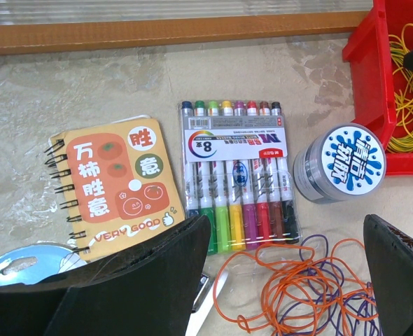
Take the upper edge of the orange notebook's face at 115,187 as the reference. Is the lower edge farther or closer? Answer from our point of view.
closer
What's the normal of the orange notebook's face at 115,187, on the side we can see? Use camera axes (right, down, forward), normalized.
[0.05, -0.20, -0.98]
